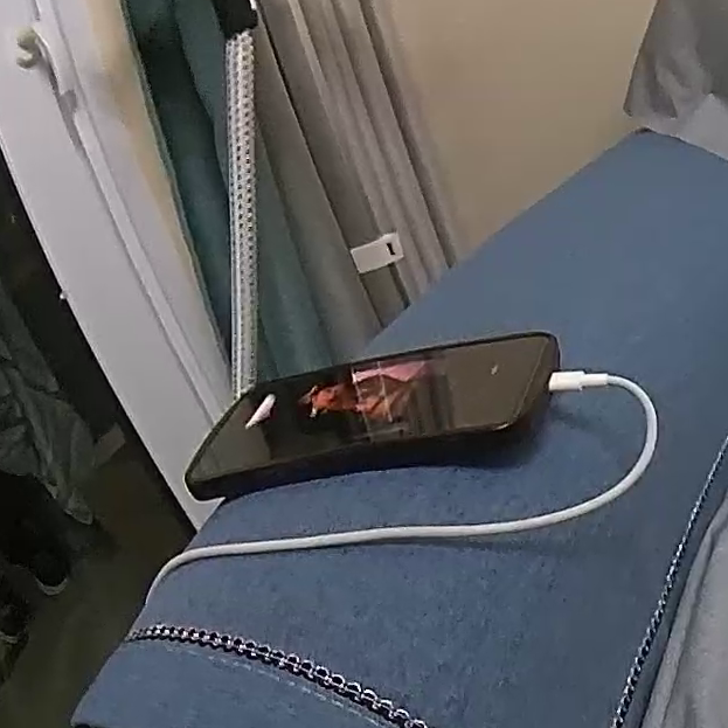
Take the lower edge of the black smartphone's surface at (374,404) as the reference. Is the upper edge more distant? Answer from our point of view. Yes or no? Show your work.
Normal (right, down, forward): [-0.34, -0.84, -0.42]
Result: Yes.

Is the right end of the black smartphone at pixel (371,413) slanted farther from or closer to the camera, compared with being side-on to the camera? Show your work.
Ends: right (562,377); left (184,463)
Axis, left to right (right, down, forward): [0.91, -0.17, -0.38]
Result: Closer to the camera.

